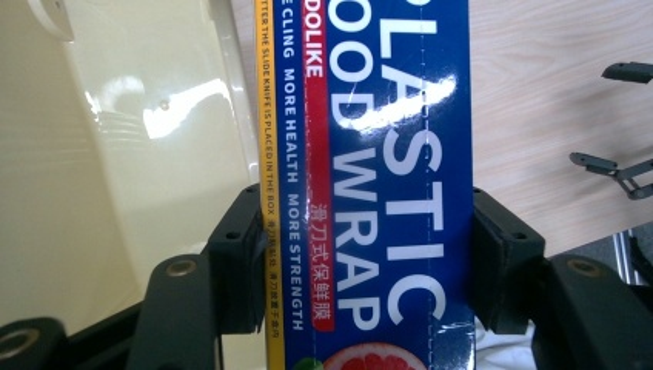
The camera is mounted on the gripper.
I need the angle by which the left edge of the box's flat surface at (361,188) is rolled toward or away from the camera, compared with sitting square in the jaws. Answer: 4° toward
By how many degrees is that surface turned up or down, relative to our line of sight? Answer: 1° down
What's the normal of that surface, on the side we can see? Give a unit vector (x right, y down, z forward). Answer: x=0.06, y=0.00, z=-1.00
